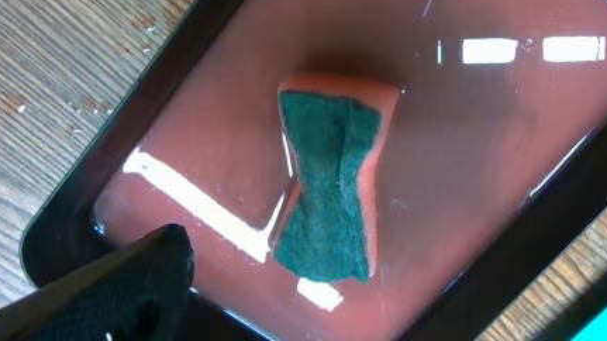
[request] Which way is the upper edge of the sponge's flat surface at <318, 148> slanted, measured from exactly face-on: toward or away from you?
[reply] Toward me.
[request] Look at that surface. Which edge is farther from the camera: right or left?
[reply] The left edge.
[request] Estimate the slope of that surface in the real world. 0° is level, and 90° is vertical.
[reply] 6 degrees.
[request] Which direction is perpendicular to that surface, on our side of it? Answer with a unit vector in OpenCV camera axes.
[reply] x=-0.29, y=0.38, z=-0.88
